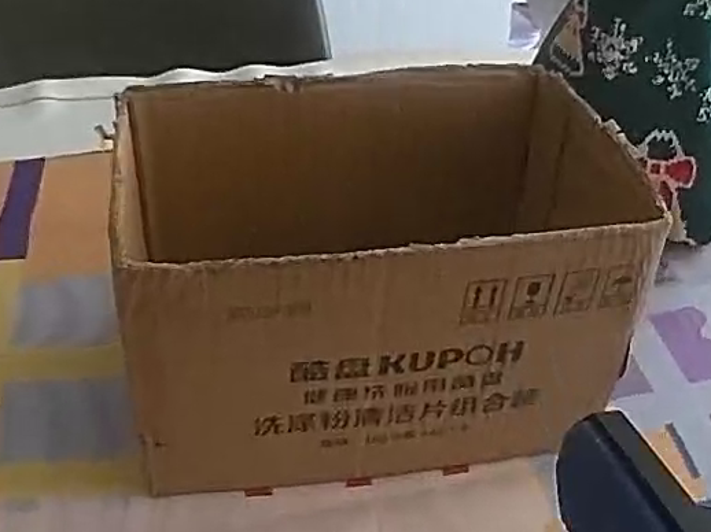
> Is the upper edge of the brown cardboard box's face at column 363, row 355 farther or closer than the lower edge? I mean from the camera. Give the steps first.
Normal (right, down, forward): x=0.17, y=0.65, z=-0.74
Result: Closer
